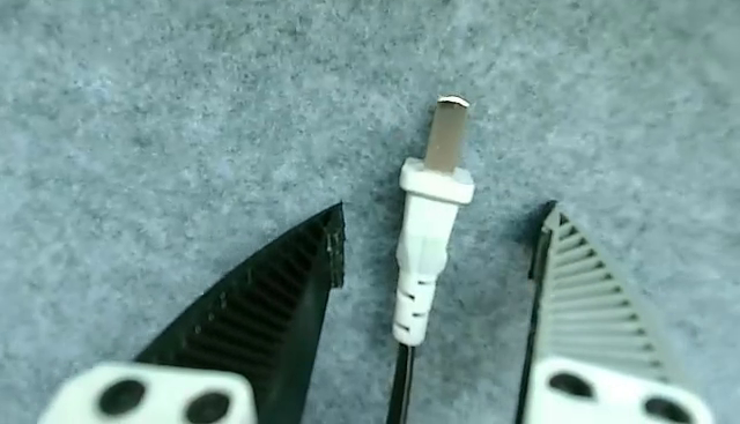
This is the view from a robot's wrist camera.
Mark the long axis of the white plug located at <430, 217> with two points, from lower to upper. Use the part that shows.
<406, 344> and <453, 96>

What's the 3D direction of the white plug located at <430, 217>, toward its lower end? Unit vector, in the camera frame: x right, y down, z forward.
[-0.19, 0.97, 0.13]

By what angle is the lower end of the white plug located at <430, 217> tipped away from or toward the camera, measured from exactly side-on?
Away from the camera by 7°

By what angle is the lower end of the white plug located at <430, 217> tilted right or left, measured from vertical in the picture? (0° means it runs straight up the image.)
Left by 11°

